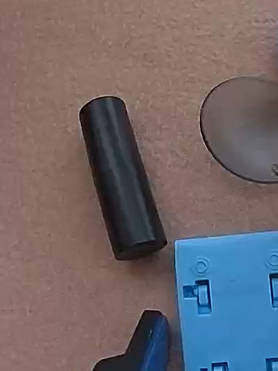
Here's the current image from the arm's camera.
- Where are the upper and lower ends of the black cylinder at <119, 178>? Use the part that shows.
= <99, 96> and <142, 258>
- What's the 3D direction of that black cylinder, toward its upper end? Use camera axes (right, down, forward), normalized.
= (-0.26, -0.89, 0.36)
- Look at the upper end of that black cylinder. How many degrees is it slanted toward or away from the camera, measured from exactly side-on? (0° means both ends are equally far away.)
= away from the camera by 24°
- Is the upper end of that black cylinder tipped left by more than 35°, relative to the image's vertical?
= no
